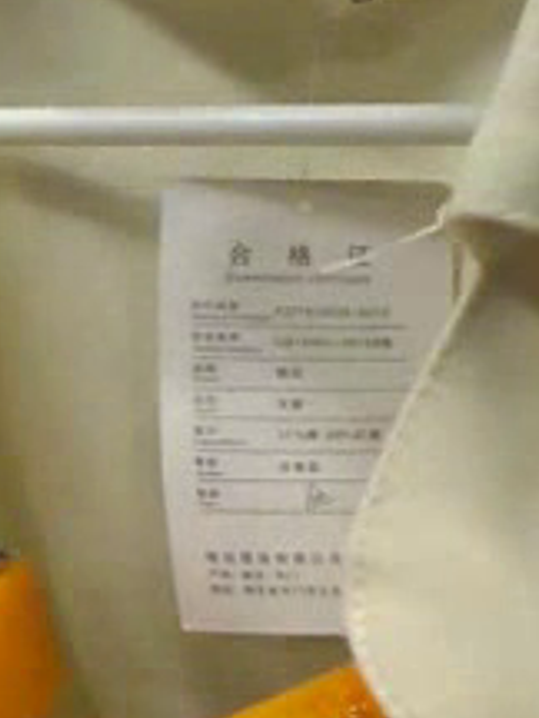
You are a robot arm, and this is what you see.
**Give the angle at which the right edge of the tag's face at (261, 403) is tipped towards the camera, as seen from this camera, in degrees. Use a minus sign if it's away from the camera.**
2

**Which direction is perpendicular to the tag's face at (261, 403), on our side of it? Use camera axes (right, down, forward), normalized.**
x=-0.02, y=-0.01, z=-1.00

